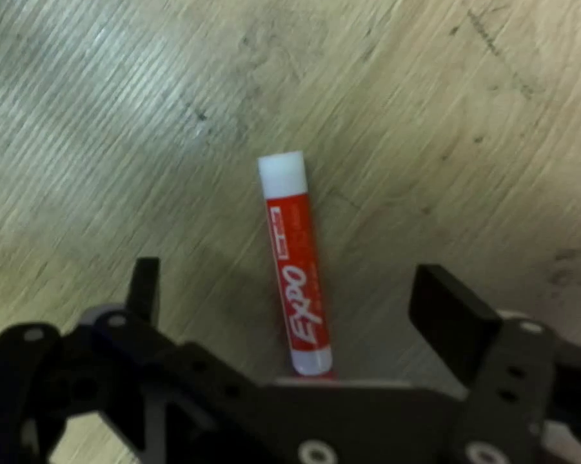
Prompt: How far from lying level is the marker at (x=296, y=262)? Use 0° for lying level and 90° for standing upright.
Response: 0 degrees.

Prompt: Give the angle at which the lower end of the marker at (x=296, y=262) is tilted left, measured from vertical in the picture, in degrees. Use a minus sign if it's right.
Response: -9

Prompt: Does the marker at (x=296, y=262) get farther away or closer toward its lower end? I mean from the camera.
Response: Farther away.

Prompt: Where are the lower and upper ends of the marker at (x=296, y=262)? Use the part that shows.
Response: (x=314, y=376) and (x=279, y=153)

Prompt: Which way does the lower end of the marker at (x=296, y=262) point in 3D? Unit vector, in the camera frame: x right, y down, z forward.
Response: x=0.15, y=0.98, z=0.14

